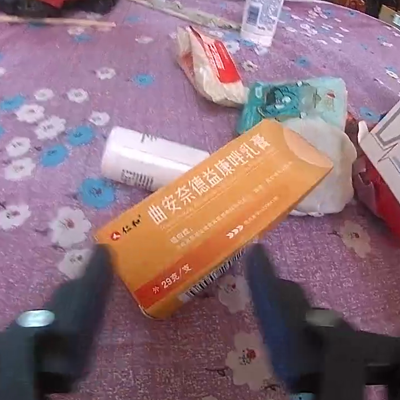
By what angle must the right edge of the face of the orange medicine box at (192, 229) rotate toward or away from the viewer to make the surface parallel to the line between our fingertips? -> turn it 1° away from the viewer
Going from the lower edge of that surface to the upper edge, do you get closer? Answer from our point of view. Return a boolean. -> false
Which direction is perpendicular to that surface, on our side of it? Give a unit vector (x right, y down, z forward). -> [0.04, -0.45, -0.89]
